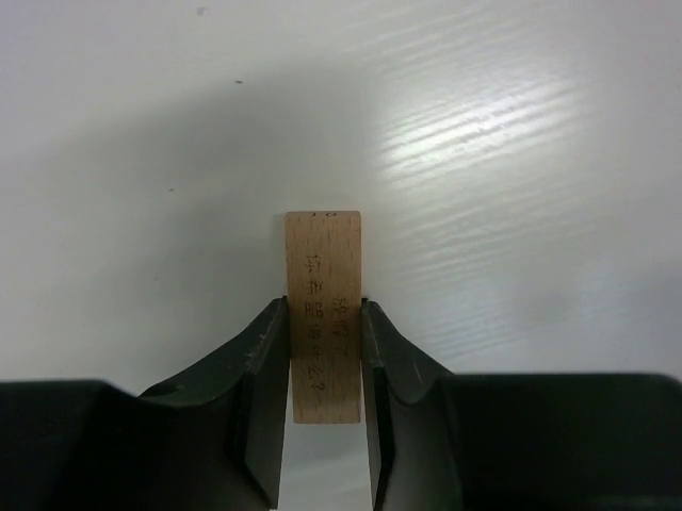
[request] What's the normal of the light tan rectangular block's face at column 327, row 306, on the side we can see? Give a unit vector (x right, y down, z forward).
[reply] [0.04, 0.21, -0.98]
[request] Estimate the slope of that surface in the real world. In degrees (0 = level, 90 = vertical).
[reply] 3°
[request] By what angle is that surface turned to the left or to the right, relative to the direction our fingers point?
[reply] right by 3°
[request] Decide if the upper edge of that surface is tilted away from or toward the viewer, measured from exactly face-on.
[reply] toward
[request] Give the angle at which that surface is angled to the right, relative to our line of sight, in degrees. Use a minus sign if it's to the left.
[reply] 1
